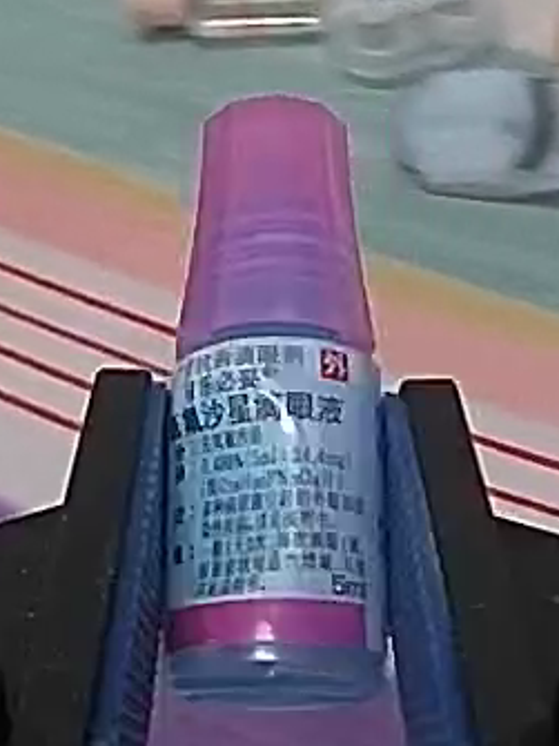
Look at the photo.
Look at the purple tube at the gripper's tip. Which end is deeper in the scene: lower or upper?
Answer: Upper
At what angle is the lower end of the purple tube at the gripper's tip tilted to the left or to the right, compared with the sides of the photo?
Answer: 1° right
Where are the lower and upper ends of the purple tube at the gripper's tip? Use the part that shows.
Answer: (282, 702) and (268, 96)
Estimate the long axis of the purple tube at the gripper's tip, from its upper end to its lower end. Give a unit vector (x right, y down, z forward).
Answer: [0.02, 0.79, -0.61]
